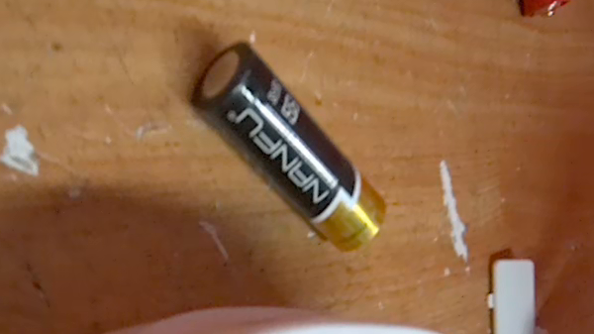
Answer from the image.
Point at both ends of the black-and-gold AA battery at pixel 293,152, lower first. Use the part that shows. 372,238 and 212,62
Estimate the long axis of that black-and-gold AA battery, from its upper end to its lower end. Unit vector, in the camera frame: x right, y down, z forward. [0.60, 0.59, 0.55]
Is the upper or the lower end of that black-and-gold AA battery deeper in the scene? the lower end
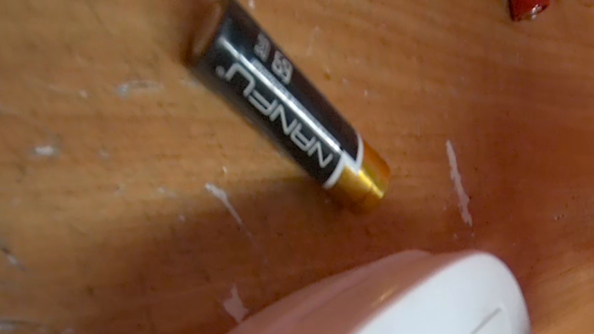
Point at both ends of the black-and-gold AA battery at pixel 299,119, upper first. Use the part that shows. 203,23 and 380,200
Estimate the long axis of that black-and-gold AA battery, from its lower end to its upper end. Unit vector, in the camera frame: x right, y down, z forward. [-0.73, -0.55, -0.41]
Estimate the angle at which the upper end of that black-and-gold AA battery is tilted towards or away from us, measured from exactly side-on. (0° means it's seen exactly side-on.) towards us by 23°
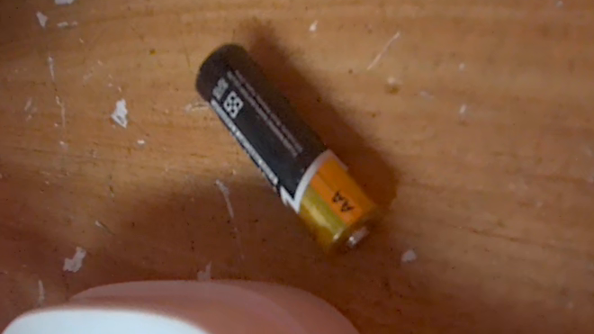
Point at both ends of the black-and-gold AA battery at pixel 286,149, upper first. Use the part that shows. 208,57 and 361,239
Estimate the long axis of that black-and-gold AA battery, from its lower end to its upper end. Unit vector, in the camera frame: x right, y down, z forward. [-0.61, -0.67, 0.42]
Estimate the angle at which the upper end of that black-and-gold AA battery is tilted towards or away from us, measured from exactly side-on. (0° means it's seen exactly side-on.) away from us by 27°
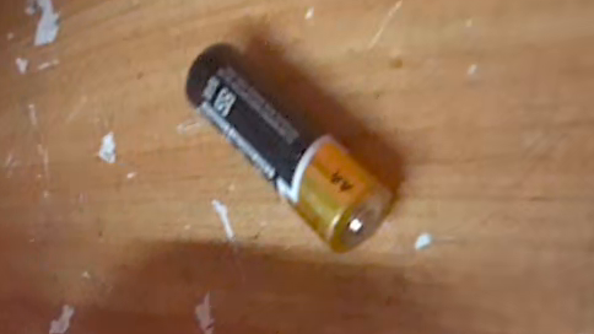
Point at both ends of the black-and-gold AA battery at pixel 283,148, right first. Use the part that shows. 372,233 and 193,63
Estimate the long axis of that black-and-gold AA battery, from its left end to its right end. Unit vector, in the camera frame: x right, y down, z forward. [0.63, 0.56, -0.54]
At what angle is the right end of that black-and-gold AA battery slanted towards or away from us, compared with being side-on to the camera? towards us by 35°
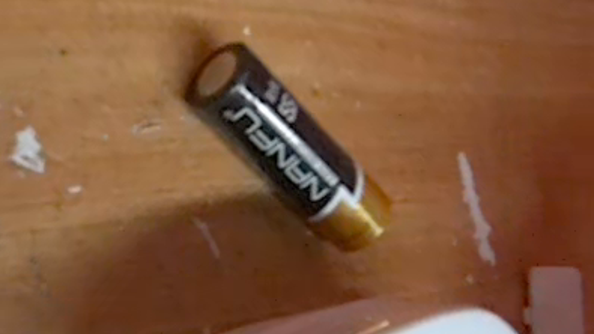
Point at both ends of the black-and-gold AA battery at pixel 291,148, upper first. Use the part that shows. 208,57 and 375,240
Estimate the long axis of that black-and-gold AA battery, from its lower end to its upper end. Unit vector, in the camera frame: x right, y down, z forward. [-0.57, -0.59, -0.58]
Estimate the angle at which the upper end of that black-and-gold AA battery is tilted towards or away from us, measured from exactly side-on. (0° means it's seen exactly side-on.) towards us by 35°
